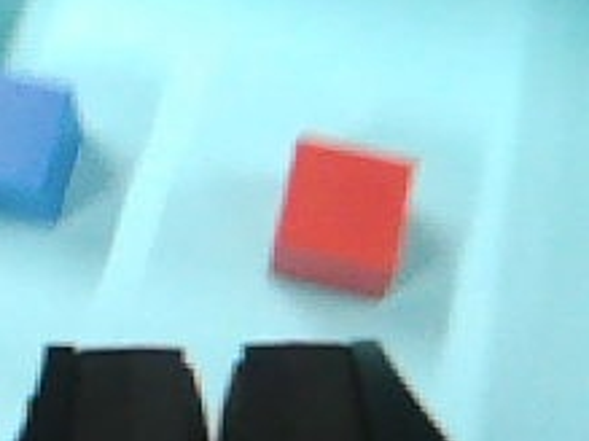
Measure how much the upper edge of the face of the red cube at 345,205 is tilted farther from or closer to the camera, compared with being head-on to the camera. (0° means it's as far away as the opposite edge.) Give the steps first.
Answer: Normal (right, down, forward): (0.05, -0.16, -0.99)
Result: 10 degrees farther from the camera
